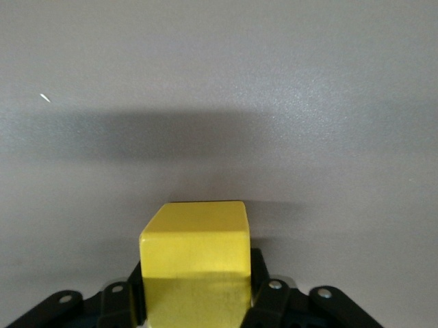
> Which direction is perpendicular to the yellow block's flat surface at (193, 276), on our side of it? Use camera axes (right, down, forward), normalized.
x=-0.02, y=0.09, z=-1.00
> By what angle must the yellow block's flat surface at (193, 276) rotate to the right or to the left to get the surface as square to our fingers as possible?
turn it to the right by 1°
